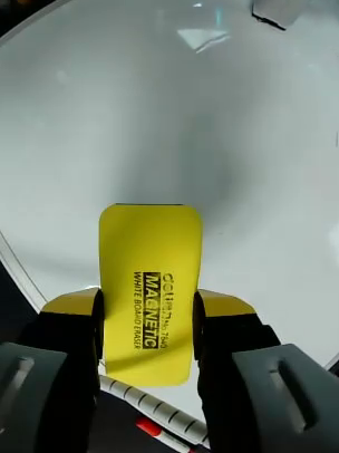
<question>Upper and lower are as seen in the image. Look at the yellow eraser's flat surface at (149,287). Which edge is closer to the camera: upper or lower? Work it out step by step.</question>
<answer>Normal (right, down, forward): (0.12, 0.09, -0.99)
Result: upper</answer>
